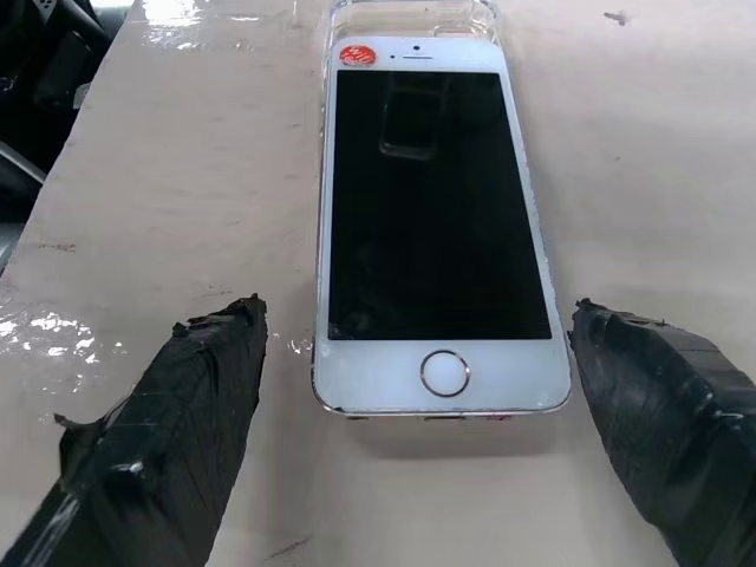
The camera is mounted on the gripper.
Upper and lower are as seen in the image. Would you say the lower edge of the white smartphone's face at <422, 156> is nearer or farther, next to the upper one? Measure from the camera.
Nearer
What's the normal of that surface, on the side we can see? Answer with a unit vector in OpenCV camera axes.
x=0.06, y=-0.42, z=-0.90
